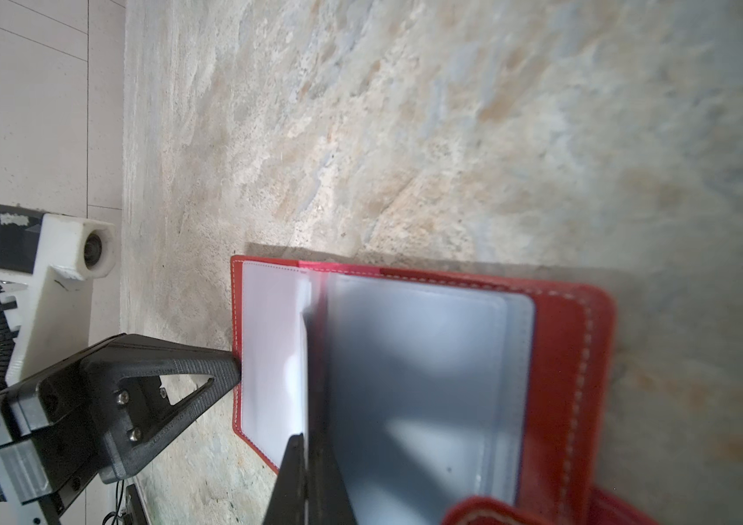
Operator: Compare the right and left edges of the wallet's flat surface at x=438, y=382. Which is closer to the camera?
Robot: The right edge
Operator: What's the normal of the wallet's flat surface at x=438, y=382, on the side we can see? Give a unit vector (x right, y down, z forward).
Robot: (-0.60, -0.05, -0.80)
